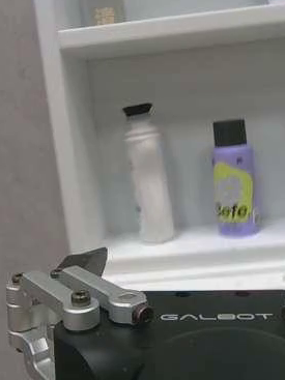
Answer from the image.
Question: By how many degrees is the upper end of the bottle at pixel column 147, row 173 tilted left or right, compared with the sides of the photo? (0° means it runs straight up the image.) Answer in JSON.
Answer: {"direction": "left", "degrees": 9}

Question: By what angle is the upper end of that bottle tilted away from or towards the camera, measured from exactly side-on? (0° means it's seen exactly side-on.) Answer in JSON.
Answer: {"direction": "towards", "degrees": 7}

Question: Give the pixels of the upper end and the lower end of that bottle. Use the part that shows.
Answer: column 136, row 105 and column 159, row 242

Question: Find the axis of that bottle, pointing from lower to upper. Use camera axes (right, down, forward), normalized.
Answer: [-0.17, -0.97, -0.15]

